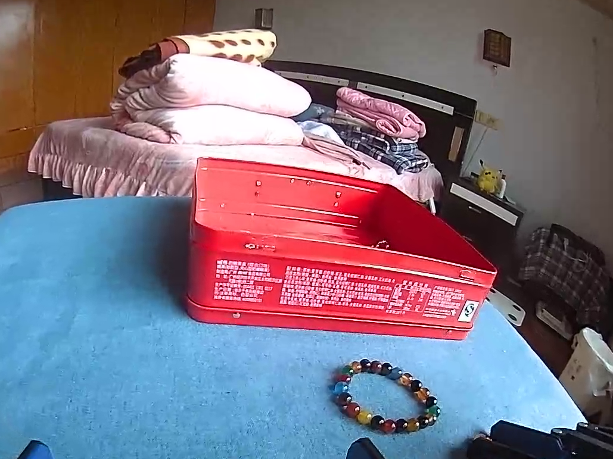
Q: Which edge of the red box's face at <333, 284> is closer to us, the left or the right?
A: the left edge
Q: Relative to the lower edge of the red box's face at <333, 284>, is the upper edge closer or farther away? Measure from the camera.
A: closer
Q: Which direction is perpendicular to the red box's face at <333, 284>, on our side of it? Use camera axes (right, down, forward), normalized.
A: x=0.24, y=0.36, z=-0.90
